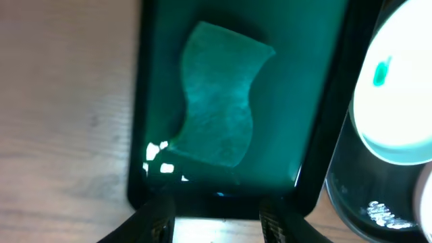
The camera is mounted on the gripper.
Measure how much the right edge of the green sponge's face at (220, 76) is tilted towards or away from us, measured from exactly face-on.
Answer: away from us by 7 degrees
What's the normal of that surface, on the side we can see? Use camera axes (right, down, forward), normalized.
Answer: [0.11, 0.27, -0.96]
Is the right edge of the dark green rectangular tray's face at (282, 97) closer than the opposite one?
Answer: no
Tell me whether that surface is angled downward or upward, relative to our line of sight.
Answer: downward
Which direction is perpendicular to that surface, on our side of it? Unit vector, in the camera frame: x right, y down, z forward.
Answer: [0.15, 0.27, -0.95]
